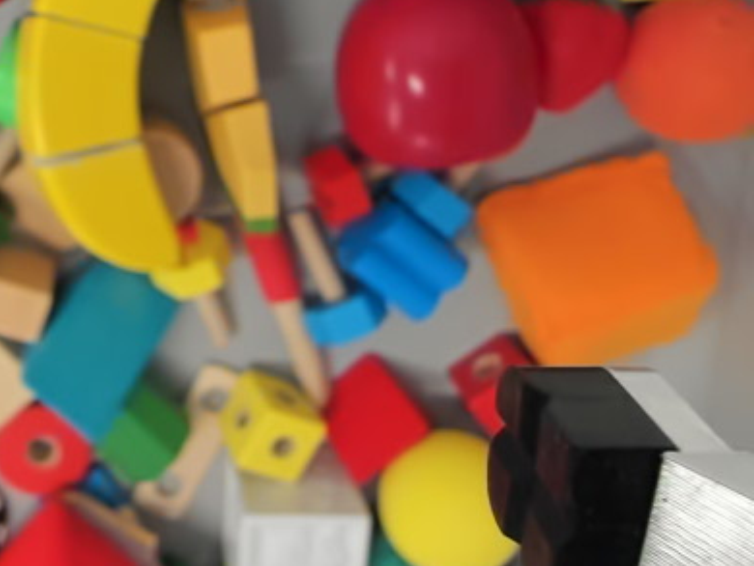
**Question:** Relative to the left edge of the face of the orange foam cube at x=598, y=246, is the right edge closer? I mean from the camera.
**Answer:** No.

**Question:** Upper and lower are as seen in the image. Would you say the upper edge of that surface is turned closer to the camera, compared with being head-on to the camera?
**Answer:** No.

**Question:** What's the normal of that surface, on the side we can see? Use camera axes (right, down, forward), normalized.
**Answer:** [0.19, -0.30, -0.93]

